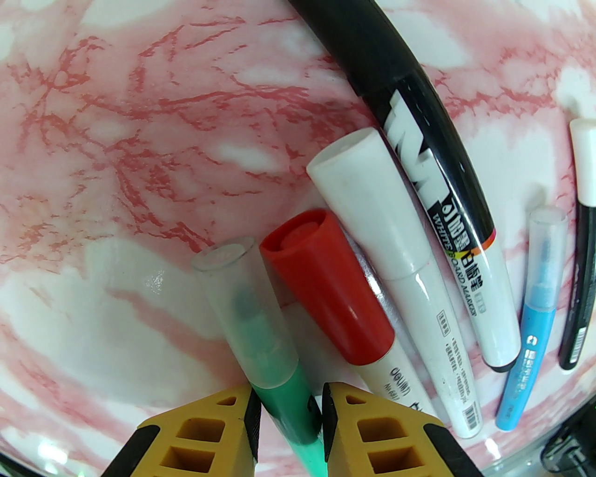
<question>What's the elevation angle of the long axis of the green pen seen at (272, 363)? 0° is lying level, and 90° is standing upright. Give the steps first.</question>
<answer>Ends: upper (222, 242); lower (326, 476)
Axis, lower to upper (right, down, forward): (-0.28, -0.92, -0.28)
Up: (0.14, 0.34, -0.93)
Result: 5 degrees</answer>
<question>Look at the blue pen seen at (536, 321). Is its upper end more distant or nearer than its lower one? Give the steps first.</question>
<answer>Ends: upper (545, 206); lower (504, 430)
Axis, lower to upper (right, down, forward): (-0.29, -0.90, -0.33)
Result: nearer</answer>
